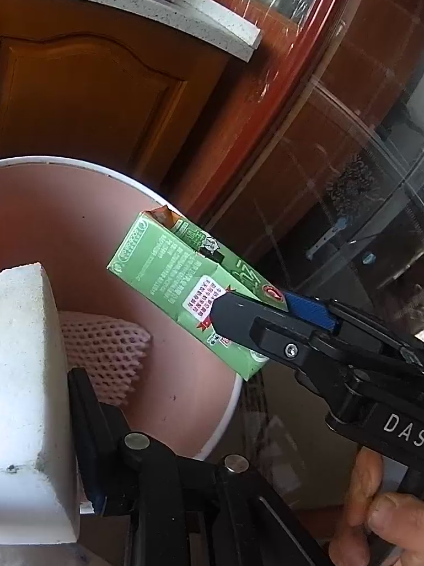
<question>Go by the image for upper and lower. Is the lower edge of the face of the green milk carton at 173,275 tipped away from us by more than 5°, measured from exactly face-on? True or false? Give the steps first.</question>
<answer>Normal (right, down, forward): (-0.05, 0.31, -0.95)
Result: true</answer>
